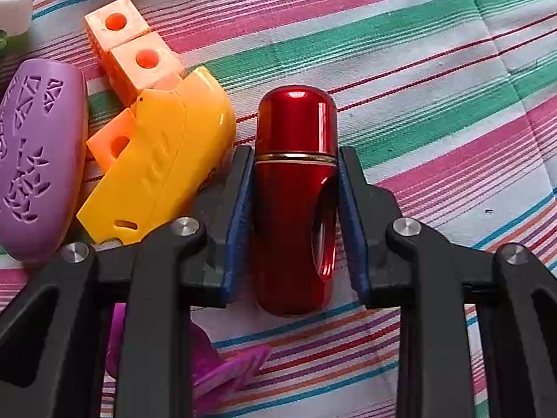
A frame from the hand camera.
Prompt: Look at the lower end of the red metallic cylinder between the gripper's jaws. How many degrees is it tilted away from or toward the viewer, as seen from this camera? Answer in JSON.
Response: {"direction": "away", "degrees": 6}

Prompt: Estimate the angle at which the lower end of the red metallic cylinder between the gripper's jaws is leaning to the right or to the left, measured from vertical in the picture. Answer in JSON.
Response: {"direction": "left", "degrees": 3}

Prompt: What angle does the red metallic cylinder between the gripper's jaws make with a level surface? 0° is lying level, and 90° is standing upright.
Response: 4°

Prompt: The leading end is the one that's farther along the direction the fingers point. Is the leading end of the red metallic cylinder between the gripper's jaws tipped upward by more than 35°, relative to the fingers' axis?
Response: yes

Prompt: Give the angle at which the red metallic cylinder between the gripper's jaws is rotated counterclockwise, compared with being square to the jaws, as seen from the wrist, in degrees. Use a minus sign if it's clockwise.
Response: -3

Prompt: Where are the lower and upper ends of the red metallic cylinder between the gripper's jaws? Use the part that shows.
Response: (289, 316) and (302, 85)

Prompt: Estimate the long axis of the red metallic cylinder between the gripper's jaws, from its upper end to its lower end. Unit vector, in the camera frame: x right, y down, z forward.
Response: x=-0.05, y=0.99, z=0.12

